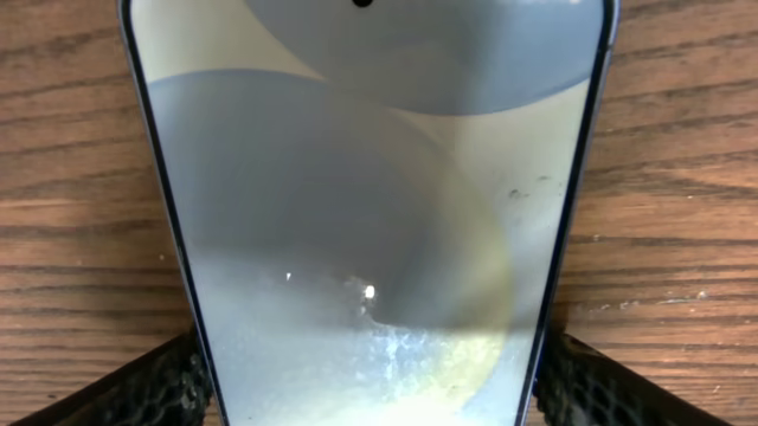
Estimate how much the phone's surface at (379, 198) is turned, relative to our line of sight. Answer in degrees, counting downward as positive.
22
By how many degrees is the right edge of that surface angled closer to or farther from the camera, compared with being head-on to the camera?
0 deg
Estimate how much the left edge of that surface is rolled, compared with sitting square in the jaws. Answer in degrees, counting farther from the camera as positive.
-1
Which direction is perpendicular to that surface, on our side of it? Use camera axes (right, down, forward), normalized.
(0.00, 0.40, -0.92)
